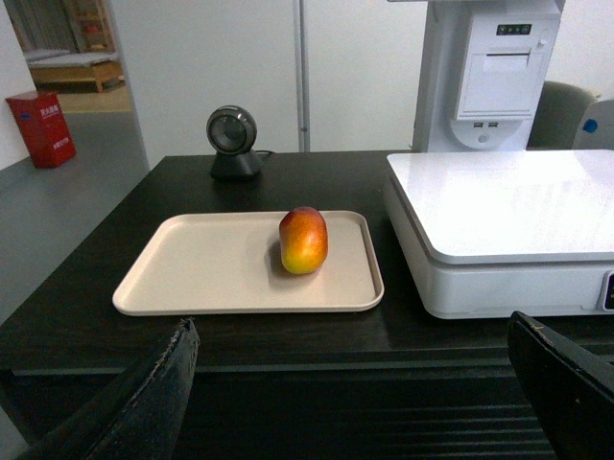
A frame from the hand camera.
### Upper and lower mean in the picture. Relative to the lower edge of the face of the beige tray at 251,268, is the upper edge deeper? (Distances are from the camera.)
yes

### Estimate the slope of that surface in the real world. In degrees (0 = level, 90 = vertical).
0°

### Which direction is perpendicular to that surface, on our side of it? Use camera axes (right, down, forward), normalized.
[-0.05, -0.86, -0.51]

